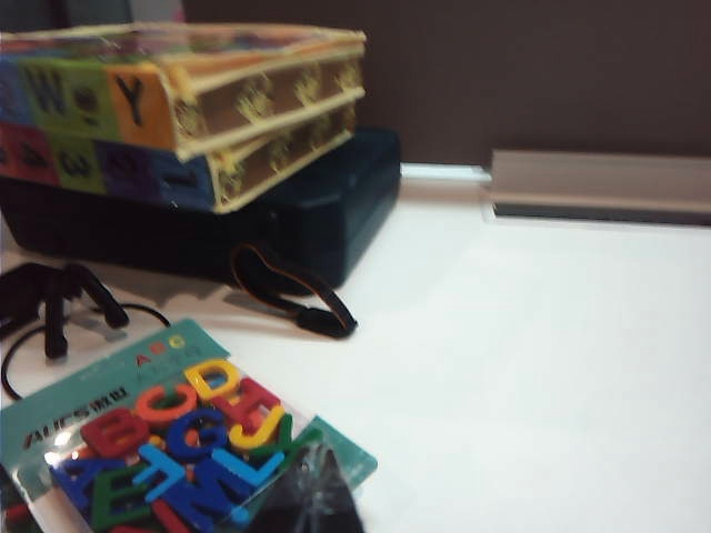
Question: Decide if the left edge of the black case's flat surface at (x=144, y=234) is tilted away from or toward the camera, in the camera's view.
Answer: Away

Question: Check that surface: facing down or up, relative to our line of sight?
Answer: Down

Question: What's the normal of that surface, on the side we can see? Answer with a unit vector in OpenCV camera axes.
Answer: (-0.31, 0.51, -0.80)

